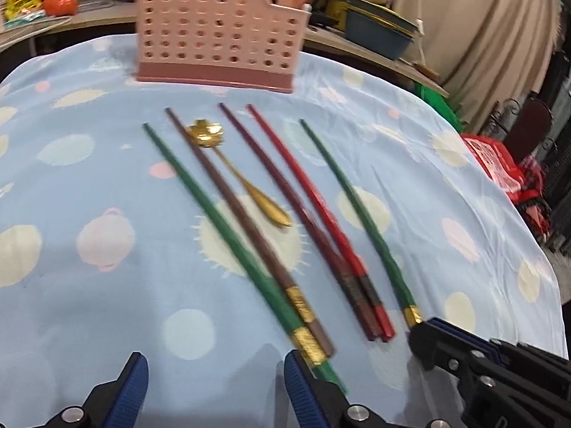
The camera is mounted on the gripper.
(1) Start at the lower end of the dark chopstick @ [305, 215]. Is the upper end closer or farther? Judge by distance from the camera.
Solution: farther
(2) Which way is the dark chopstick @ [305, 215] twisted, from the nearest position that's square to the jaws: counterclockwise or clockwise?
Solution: CCW
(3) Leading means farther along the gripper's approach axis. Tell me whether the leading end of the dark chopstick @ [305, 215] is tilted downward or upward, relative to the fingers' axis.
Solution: up
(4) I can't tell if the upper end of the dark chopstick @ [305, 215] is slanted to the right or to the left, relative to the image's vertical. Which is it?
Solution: left
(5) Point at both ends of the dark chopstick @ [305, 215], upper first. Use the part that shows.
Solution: [219, 103] and [377, 337]
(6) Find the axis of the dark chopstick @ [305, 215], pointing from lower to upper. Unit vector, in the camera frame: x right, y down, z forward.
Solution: [-0.46, -0.71, 0.53]
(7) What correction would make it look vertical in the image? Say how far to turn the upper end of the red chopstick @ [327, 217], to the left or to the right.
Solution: turn it right by 32°
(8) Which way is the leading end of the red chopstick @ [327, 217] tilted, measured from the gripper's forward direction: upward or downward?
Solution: up
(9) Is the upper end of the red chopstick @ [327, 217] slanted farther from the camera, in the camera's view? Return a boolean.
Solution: true
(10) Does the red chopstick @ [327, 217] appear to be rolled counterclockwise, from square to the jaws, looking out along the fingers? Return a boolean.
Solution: true
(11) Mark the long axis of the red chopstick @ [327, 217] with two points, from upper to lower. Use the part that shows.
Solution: [247, 105] and [392, 339]
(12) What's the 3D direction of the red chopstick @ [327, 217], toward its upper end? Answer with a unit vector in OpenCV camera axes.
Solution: [-0.39, -0.72, 0.57]
